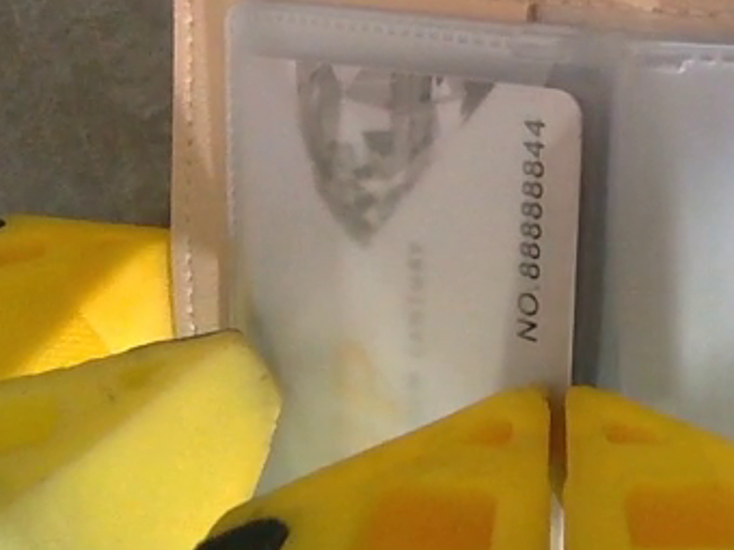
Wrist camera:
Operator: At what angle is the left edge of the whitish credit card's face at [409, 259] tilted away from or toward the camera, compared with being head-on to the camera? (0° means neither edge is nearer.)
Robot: 41 deg away.
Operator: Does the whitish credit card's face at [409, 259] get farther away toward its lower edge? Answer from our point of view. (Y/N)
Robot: Y
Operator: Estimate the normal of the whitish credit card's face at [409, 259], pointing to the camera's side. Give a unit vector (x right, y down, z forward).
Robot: [-0.67, 0.24, -0.71]
